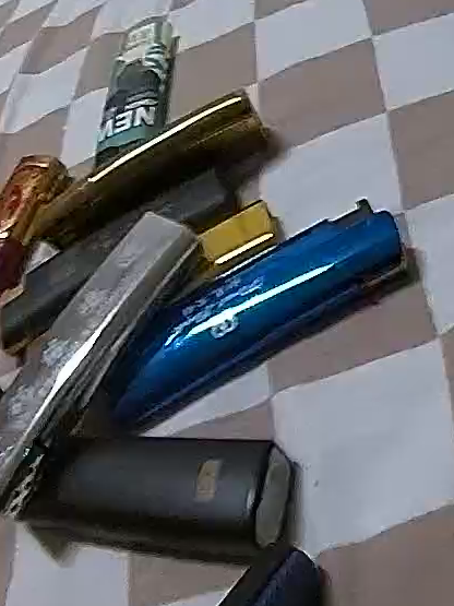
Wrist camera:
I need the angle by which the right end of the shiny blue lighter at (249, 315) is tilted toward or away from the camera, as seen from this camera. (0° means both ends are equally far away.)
toward the camera by 10 degrees
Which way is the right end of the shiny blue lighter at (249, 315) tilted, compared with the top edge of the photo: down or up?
up
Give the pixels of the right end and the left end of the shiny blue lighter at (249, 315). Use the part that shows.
(403, 230) and (101, 407)
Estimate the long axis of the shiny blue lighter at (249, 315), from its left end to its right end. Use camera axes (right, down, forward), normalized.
[0.86, -0.47, -0.18]
